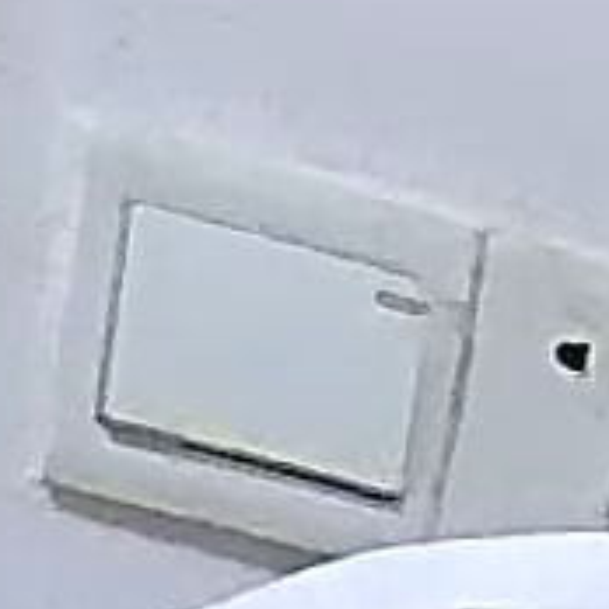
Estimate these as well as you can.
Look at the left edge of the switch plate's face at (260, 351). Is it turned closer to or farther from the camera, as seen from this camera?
closer
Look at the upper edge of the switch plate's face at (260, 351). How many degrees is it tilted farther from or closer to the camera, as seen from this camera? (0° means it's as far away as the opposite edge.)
3 degrees closer
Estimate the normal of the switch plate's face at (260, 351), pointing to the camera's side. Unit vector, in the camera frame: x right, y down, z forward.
x=0.24, y=0.03, z=-0.97
